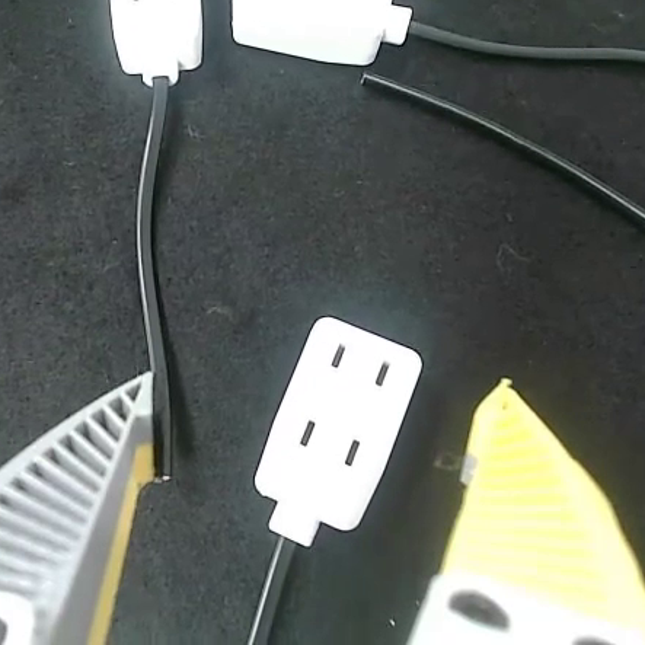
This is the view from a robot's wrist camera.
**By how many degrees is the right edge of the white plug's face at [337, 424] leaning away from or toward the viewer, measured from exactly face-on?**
7 deg away.

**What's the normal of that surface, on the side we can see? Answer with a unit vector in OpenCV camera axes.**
[0.10, -0.23, -0.97]

